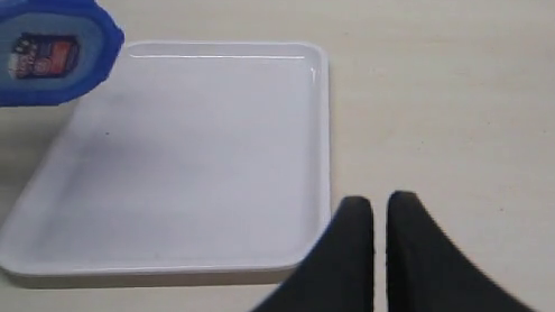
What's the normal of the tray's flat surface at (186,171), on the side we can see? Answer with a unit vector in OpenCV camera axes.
(-0.02, -0.75, -0.66)
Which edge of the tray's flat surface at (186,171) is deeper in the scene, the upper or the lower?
upper
